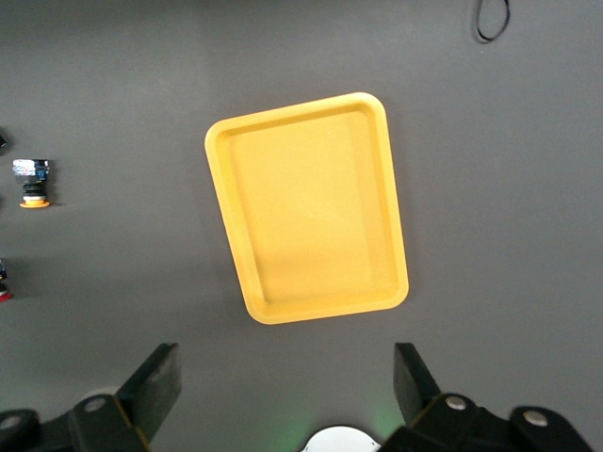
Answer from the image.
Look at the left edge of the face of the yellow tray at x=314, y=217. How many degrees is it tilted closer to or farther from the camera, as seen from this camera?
Farther by 3°.
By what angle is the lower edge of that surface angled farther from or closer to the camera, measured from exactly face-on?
Farther by 14°.
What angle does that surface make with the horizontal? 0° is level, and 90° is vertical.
1°.
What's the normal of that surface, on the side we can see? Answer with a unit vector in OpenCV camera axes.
[-0.09, 0.26, -0.96]
